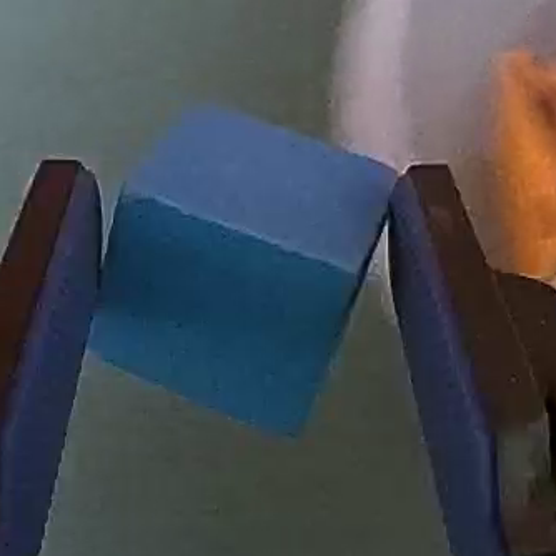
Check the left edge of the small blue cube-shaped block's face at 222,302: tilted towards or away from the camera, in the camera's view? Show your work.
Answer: Normal (right, down, forward): [-0.28, 0.43, -0.86]
Result: away
